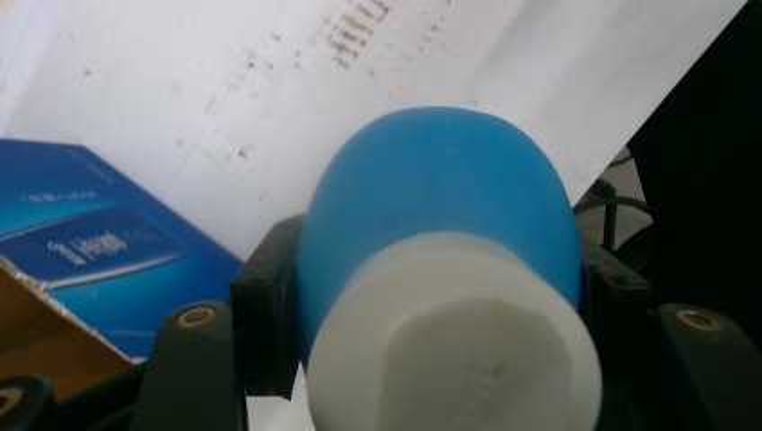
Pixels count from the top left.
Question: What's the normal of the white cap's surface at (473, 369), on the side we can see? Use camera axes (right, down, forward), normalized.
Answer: (-0.01, 0.09, -1.00)

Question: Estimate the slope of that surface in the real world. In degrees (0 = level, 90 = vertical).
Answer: 5 degrees

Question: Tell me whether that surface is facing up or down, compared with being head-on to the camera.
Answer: down

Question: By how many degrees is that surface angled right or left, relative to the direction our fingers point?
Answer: 0 degrees

